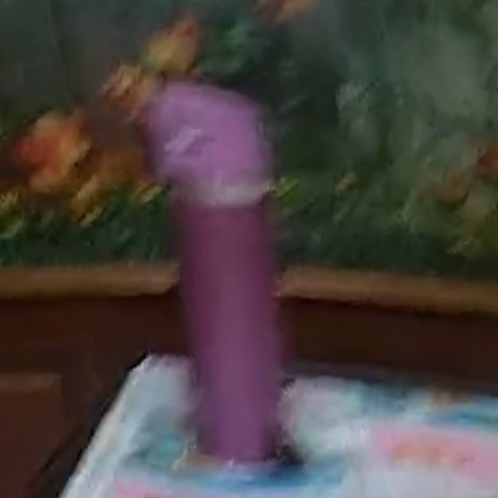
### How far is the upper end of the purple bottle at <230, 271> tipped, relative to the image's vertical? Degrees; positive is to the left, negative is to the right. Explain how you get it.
Ends: upper <208, 82>; lower <239, 463>
Result: 5

